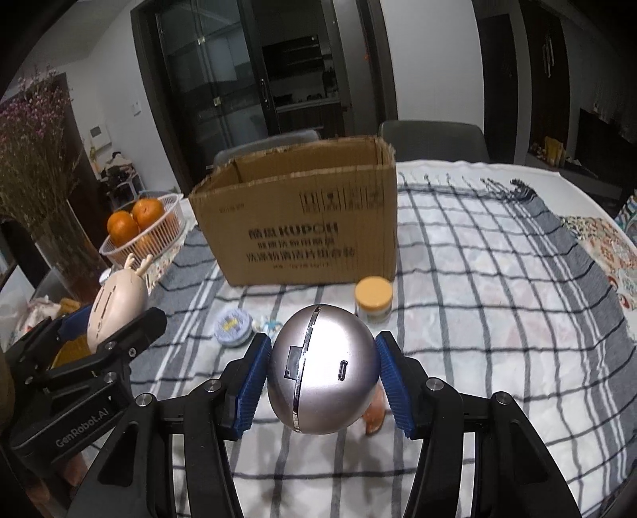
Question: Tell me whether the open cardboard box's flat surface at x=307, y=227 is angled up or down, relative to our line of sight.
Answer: Down.

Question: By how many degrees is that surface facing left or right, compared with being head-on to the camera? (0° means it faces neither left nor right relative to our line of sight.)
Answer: Left by 9°.

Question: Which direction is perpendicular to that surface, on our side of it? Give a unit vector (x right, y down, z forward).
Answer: (-0.10, 0.66, -0.75)

